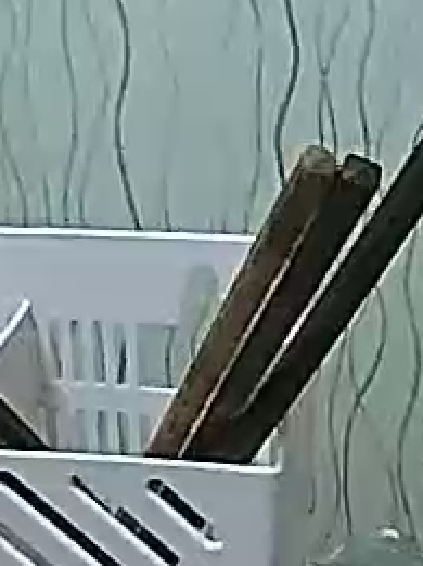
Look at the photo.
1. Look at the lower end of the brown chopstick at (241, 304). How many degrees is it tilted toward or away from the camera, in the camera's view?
50 degrees away.
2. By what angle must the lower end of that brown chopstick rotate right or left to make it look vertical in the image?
Turn it 28 degrees right.
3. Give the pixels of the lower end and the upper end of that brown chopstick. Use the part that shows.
(156, 460) and (325, 147)
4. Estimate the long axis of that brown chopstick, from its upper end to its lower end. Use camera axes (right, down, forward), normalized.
[-0.30, 0.59, 0.75]
